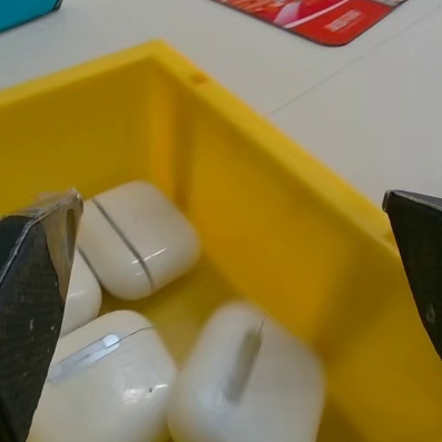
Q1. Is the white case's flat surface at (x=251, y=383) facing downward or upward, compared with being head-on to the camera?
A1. Up.

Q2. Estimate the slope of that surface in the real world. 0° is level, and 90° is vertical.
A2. 6°.

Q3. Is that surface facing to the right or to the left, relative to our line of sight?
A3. Right.

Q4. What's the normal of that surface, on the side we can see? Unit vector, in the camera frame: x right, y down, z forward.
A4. [0.09, -0.69, -0.71]

